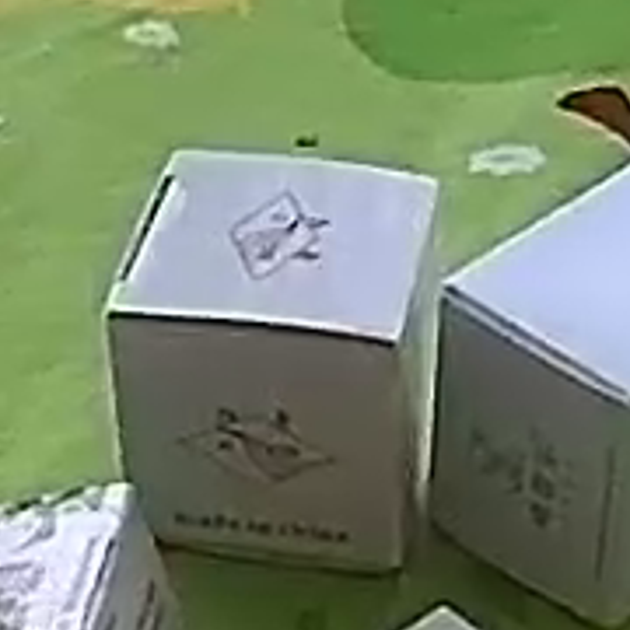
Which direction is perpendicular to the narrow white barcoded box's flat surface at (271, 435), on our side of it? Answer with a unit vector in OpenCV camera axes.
[-0.17, 0.55, -0.82]
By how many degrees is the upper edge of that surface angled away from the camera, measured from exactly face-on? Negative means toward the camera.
-37
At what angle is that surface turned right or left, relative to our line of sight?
13 deg left
